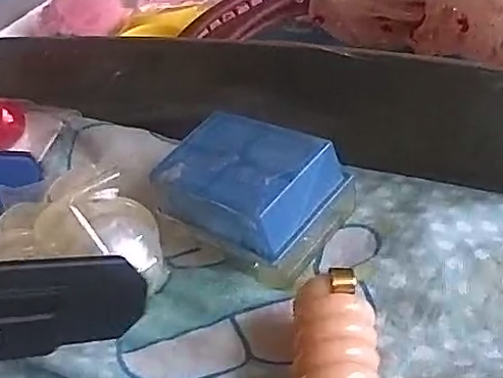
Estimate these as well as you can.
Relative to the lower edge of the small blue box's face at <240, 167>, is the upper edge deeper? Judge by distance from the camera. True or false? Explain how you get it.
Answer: Normal (right, down, forward): (-0.30, -0.70, -0.65)
Result: True.
